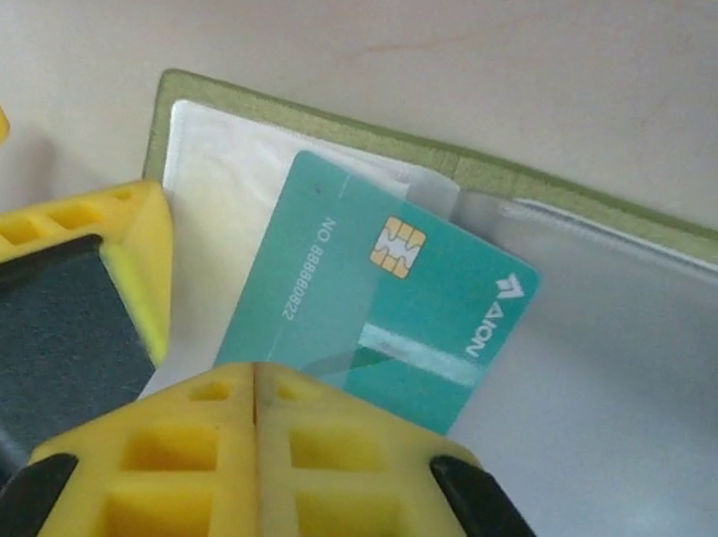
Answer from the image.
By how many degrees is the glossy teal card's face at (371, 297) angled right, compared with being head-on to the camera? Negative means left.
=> -31
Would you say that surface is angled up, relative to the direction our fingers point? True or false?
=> true
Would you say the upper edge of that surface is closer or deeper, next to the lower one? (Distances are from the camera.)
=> closer
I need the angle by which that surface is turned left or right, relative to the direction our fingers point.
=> 43° left
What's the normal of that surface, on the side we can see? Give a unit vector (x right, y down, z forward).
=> x=-0.51, y=0.21, z=-0.83
